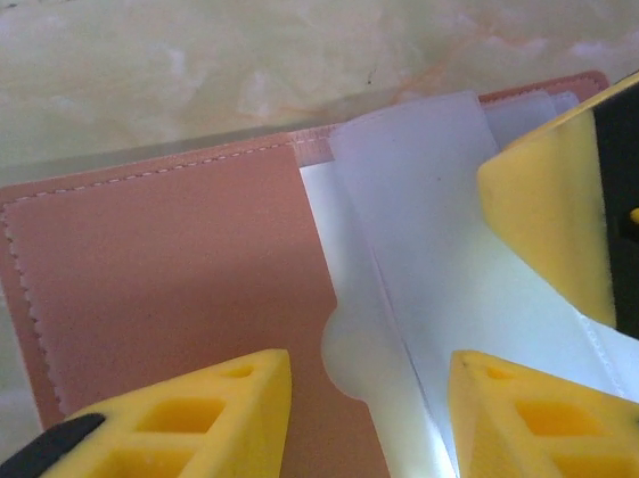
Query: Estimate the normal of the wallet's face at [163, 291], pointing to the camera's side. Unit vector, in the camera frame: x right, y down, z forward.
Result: x=0.18, y=-0.11, z=-0.98
